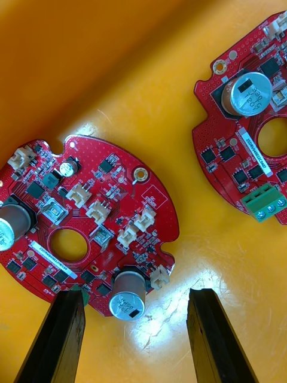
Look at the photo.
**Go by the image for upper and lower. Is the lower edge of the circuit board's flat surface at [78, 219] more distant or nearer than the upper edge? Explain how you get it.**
Normal (right, down, forward): (-0.03, 0.31, -0.95)
Result: More distant.

